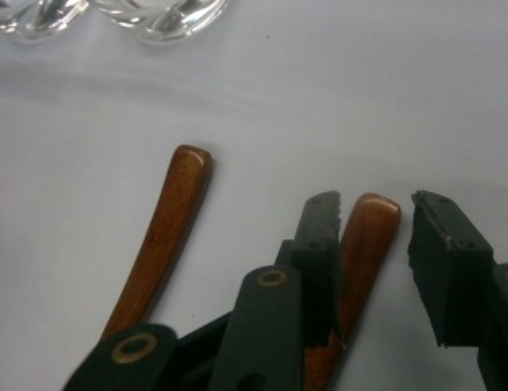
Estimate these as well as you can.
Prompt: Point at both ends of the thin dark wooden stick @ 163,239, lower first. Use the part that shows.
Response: 120,341 and 201,149

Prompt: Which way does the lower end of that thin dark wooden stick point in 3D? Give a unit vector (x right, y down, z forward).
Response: x=-0.37, y=0.93, z=0.02

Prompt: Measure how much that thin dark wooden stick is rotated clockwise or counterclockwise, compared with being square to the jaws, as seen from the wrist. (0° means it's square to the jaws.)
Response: 23 deg clockwise

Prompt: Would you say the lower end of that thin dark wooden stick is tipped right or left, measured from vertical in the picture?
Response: left

